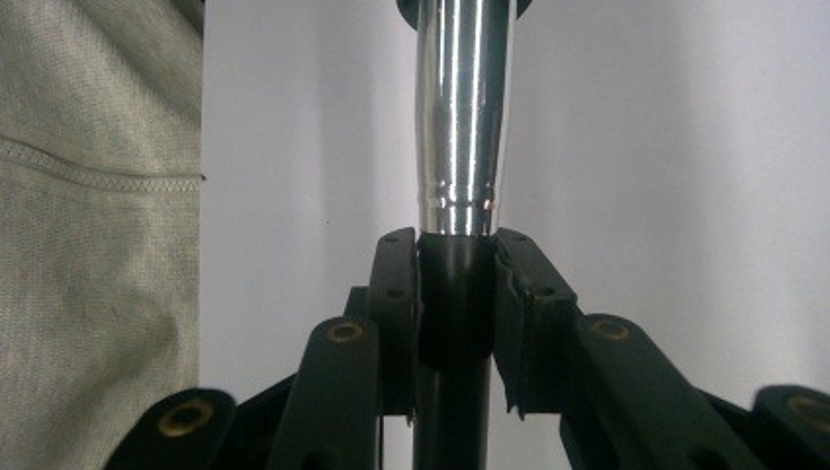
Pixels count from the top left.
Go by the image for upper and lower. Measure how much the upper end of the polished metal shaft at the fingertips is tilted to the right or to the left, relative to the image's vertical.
Right by 3°
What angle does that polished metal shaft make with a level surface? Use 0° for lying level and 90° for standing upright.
21°
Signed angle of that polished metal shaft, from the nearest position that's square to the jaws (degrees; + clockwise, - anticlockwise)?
2
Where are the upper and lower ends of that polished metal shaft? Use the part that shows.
(470, 0) and (456, 234)
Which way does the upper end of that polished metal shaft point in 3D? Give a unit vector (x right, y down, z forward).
[0.03, -0.97, -0.26]
